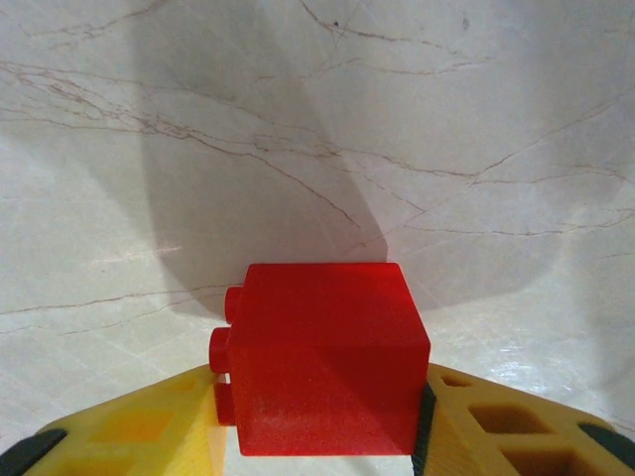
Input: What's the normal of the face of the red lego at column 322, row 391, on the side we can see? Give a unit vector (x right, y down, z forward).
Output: [0.01, 0.37, -0.93]
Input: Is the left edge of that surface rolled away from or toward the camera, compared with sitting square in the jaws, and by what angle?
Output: toward the camera by 1 degree
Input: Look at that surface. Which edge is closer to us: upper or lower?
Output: the upper edge
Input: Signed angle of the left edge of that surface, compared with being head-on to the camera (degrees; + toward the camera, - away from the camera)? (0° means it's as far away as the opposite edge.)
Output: 2
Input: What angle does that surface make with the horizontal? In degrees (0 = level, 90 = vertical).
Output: 4 degrees
